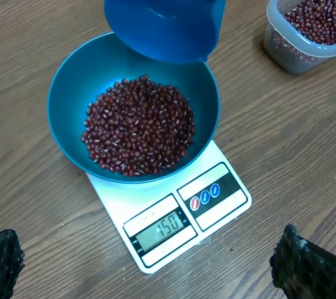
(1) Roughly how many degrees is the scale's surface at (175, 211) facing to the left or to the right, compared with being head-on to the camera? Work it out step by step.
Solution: Normal (right, down, forward): x=0.11, y=-0.26, z=-0.96
Result: Right by 8 deg
